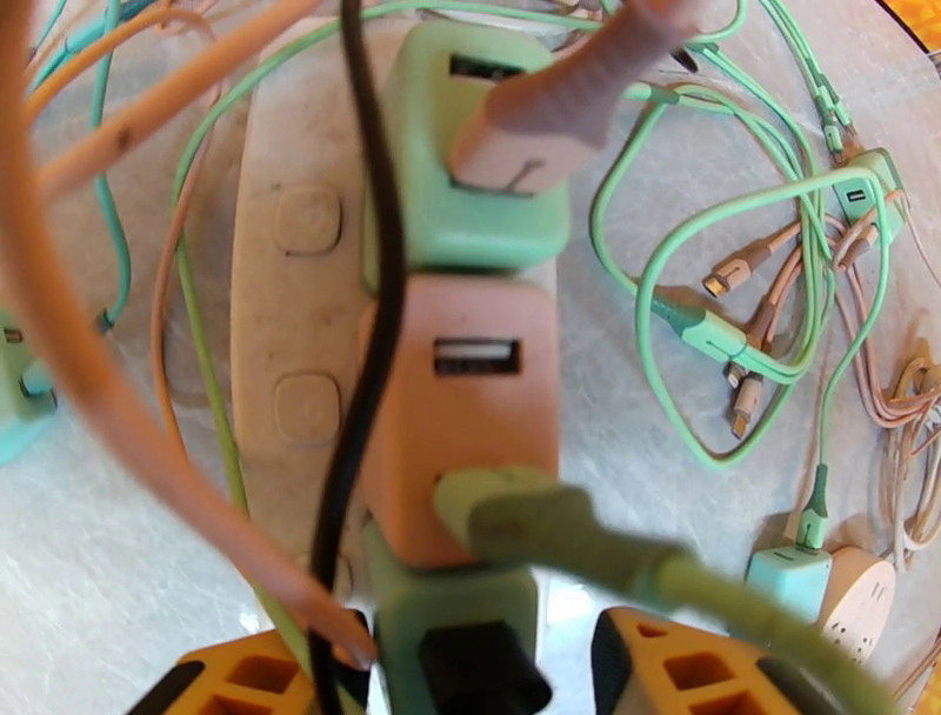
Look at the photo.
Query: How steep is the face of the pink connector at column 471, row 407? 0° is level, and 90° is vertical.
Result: 4°
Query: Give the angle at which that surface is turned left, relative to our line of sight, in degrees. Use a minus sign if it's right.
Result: -14
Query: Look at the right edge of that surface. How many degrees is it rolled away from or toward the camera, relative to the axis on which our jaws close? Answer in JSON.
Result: {"direction": "away", "degrees": 14}
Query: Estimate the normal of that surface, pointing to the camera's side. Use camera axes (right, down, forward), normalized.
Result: [0.25, -0.04, -0.97]
